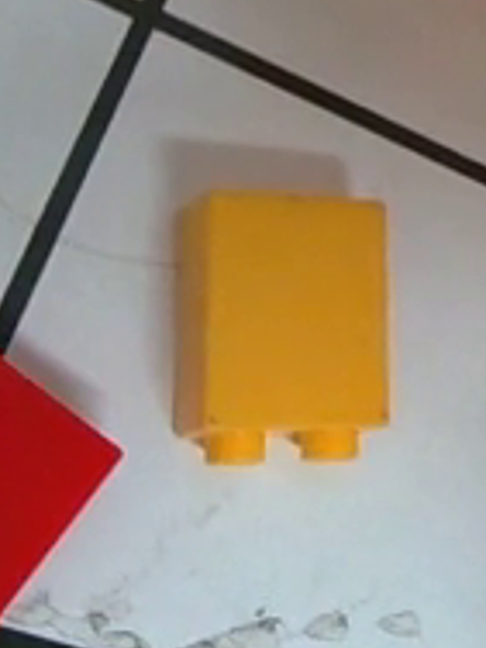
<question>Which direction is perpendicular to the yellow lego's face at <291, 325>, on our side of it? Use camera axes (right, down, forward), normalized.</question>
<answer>(0.30, -0.14, -0.94)</answer>
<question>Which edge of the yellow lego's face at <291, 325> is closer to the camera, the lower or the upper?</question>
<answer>lower</answer>
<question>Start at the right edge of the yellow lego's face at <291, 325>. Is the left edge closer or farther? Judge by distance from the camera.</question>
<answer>closer</answer>
